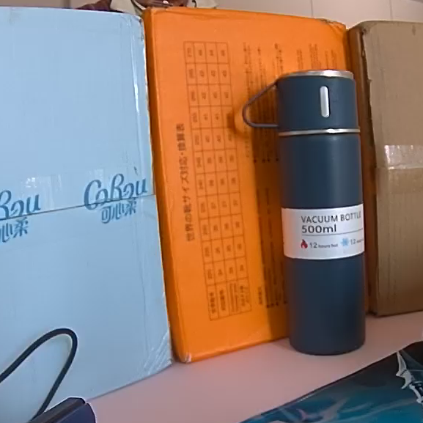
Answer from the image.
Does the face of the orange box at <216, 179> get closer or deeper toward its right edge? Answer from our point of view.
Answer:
deeper
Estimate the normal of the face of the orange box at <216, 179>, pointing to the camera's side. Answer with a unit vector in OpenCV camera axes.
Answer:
x=0.44, y=0.02, z=-0.90
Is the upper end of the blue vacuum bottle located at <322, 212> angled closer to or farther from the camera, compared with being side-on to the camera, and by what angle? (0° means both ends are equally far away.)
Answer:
7° closer to the camera
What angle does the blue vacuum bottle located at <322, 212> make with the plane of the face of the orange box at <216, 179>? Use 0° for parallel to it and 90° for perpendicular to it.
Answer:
2°
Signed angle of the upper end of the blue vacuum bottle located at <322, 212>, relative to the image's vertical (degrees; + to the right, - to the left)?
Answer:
-3
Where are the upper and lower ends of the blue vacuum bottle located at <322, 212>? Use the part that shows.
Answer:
<315, 70> and <328, 354>
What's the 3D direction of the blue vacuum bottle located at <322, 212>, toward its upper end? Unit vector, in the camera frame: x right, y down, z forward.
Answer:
x=-0.07, y=-0.99, z=-0.10
